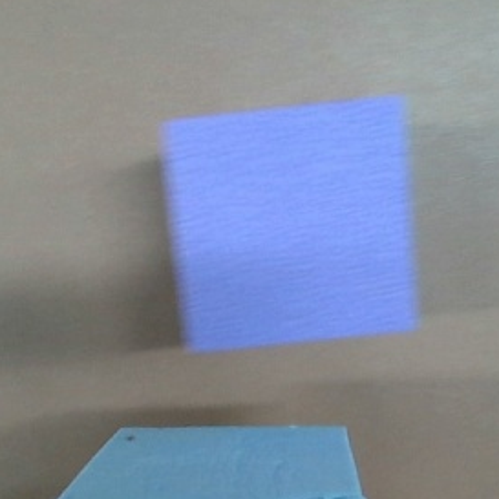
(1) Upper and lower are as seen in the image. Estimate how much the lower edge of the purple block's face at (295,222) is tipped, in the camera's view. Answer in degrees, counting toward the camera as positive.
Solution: -3
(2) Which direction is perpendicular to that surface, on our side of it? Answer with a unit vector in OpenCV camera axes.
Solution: x=-0.03, y=0.09, z=-1.00
